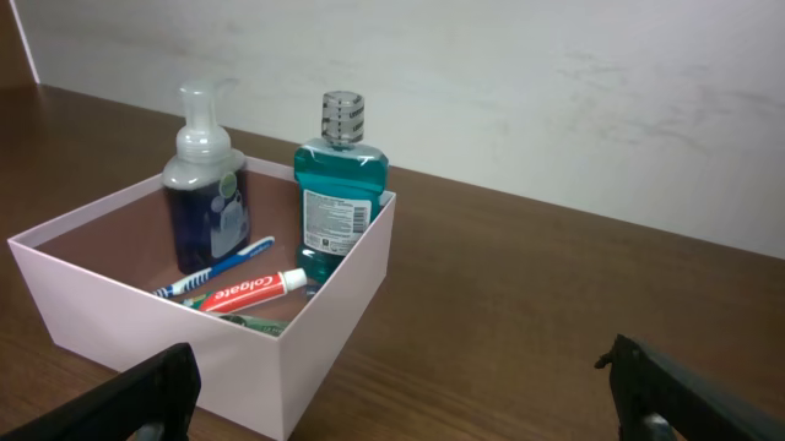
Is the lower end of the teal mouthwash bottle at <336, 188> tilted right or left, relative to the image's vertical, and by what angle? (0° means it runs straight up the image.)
9 degrees left
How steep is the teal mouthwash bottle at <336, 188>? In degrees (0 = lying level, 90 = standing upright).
84 degrees
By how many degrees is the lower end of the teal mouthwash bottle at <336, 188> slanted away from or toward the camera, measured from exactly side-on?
27 degrees away
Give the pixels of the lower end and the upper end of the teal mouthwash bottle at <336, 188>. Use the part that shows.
<321, 282> and <352, 92>
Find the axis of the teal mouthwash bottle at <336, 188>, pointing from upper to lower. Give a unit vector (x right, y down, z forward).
x=-0.21, y=0.86, z=0.47
